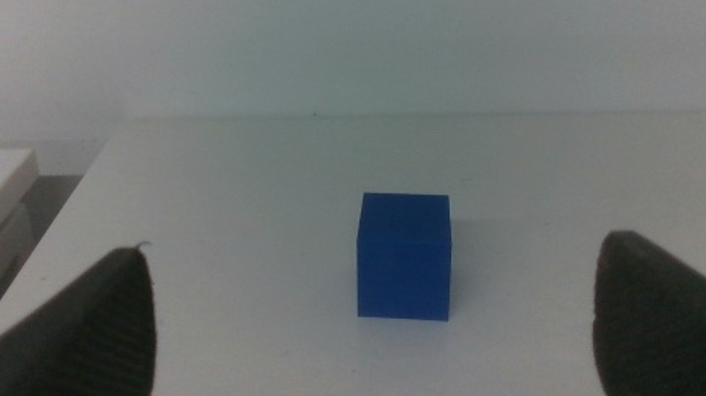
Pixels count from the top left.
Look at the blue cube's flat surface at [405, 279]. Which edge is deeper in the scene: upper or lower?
Lower
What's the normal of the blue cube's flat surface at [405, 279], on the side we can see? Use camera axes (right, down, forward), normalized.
x=-0.07, y=0.57, z=-0.82
